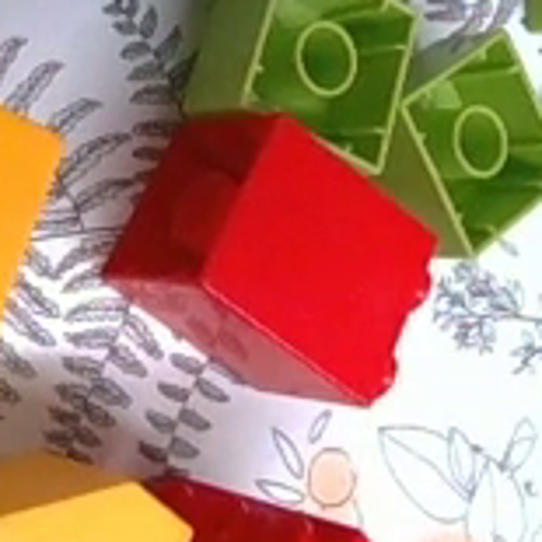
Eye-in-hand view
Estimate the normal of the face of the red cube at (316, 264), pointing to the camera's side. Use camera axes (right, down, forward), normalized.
x=0.57, y=0.02, z=-0.82
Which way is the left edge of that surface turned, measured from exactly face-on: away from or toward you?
Toward.
